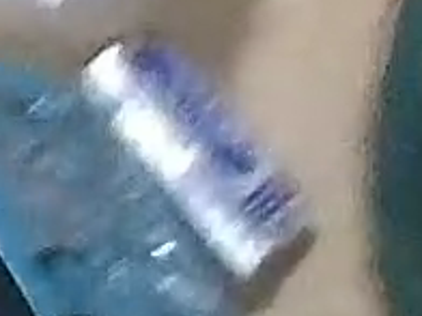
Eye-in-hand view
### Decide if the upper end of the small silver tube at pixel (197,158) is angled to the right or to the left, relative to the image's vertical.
left

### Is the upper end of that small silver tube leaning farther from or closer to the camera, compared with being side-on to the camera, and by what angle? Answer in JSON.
{"direction": "none", "degrees": 0}

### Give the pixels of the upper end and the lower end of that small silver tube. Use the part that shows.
(108,45) and (284,273)

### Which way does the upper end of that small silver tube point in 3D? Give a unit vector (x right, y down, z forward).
[-0.63, -0.77, -0.01]

